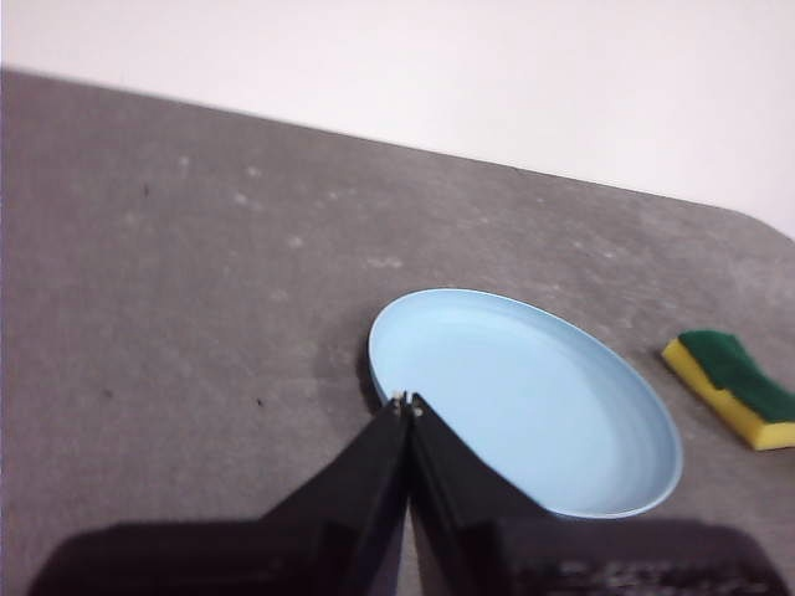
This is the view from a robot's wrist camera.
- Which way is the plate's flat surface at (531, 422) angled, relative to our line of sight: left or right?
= right
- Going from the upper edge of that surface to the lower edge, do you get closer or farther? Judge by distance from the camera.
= closer
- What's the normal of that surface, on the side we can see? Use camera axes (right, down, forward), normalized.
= (0.27, -0.81, -0.52)
